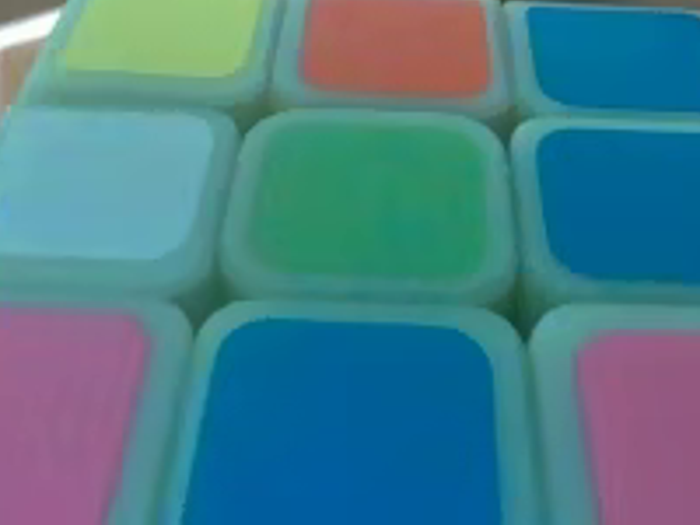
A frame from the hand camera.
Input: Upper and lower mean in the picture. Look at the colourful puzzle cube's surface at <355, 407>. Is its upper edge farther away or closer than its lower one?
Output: farther away
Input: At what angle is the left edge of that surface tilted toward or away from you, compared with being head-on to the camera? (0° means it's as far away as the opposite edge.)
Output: 2 degrees toward
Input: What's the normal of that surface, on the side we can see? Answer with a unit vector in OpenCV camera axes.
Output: (0.03, -0.69, -0.73)
